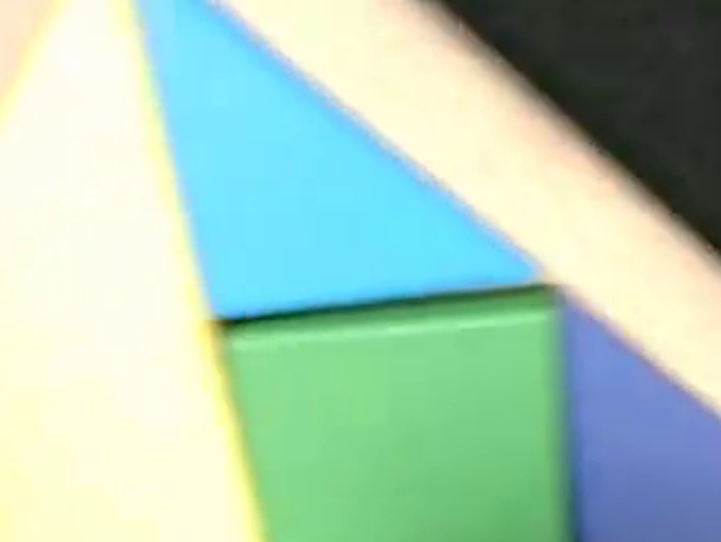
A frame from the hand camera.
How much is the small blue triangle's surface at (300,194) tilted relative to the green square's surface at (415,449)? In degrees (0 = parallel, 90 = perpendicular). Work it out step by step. Normal (right, down, forward): x=-0.12, y=0.27, z=-0.95
Other normal: x=-0.13, y=0.26, z=-0.96
Result: 1°
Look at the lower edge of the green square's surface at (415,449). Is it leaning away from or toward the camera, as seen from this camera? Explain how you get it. Normal (right, down, forward): x=-0.13, y=0.26, z=-0.96
Result: away
